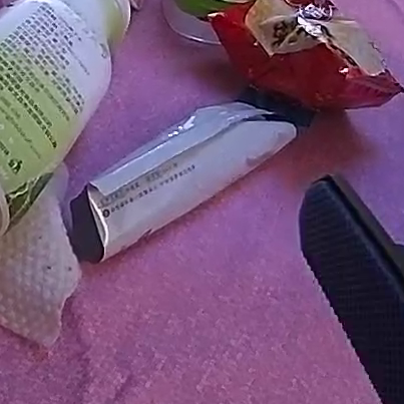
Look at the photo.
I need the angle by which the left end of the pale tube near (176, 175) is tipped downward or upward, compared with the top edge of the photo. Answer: down by 33°
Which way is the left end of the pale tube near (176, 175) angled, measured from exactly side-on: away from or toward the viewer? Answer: toward
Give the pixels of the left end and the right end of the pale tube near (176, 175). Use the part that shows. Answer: (68, 240) and (282, 104)
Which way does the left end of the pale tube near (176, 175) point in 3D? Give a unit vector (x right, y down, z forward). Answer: [-0.65, 0.46, -0.61]
